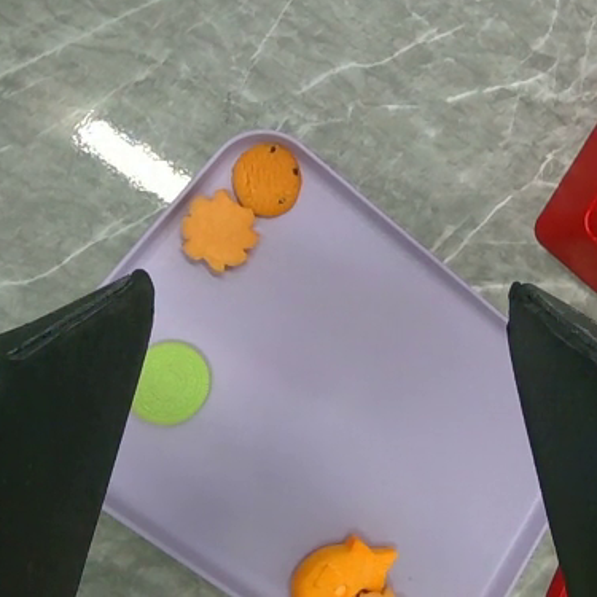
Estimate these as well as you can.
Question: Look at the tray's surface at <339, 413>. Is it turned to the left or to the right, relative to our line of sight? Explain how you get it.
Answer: Normal (right, down, forward): x=0.22, y=0.02, z=-0.98
Result: right

